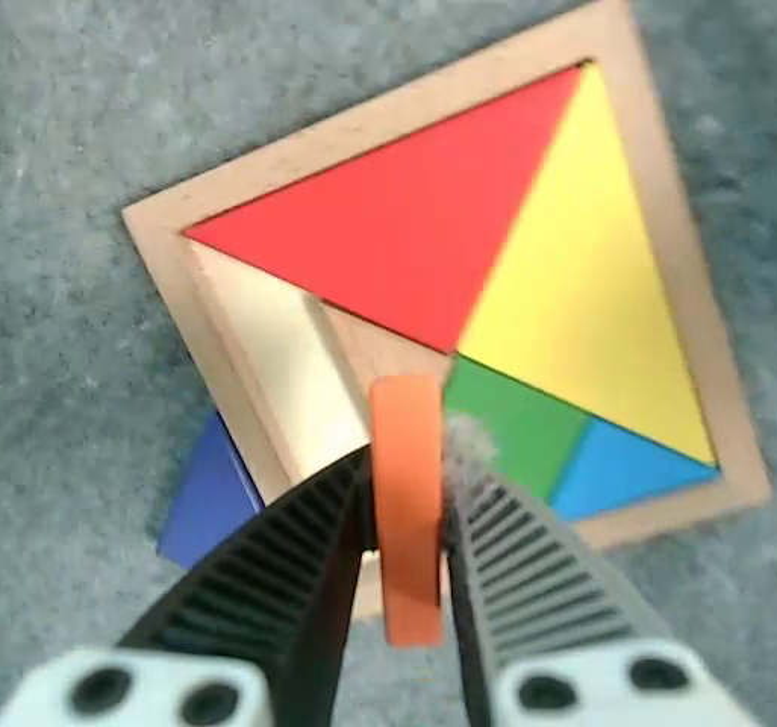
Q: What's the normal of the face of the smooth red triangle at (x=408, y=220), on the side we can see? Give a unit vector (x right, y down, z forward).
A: [-0.10, 0.25, -0.96]
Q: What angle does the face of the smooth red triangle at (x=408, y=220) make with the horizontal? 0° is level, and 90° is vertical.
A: 1 degree
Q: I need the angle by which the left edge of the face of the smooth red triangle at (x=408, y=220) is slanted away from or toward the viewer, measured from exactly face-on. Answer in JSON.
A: {"direction": "away", "degrees": 4}
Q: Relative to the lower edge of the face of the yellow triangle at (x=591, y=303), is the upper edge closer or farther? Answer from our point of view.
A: closer
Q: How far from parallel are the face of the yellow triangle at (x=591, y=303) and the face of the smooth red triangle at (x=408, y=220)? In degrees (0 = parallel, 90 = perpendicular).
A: 2 degrees
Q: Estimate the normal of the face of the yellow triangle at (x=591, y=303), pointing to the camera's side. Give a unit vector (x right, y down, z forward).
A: [-0.07, 0.24, -0.97]
